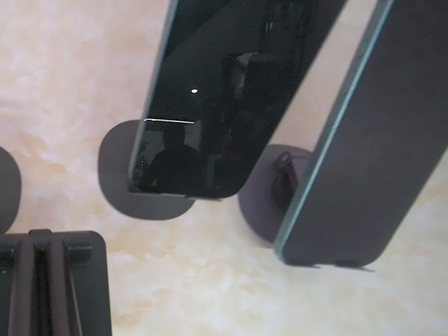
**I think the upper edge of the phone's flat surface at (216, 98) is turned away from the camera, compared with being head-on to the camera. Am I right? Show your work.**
Normal (right, down, forward): (0.36, 0.50, -0.79)
Result: No.

